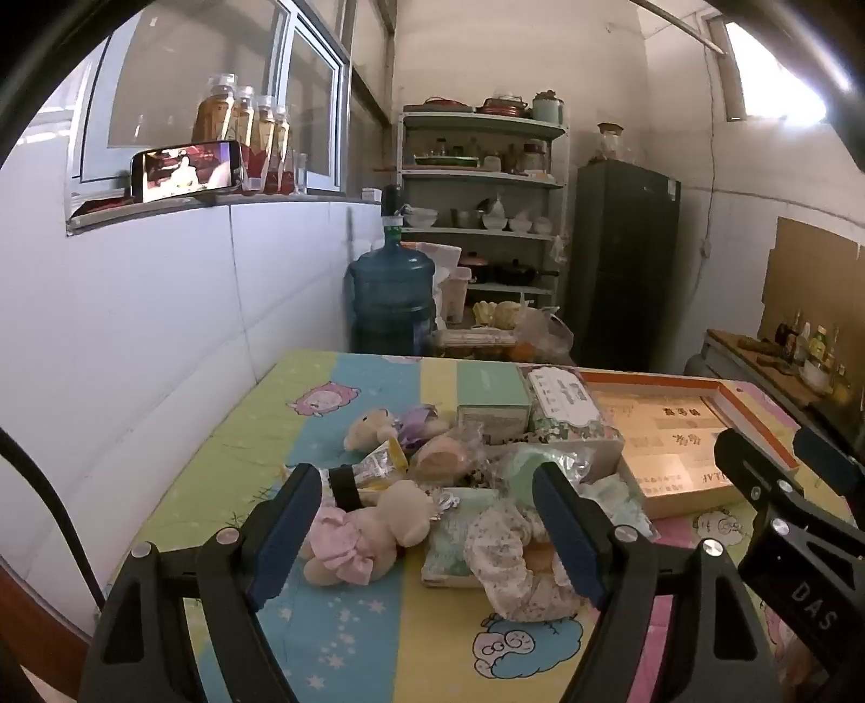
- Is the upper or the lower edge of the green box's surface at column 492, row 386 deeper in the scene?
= The upper edge
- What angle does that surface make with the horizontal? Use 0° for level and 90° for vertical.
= 2 degrees
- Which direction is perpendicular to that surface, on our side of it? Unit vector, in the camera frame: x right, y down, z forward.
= [0.00, -0.92, -0.40]
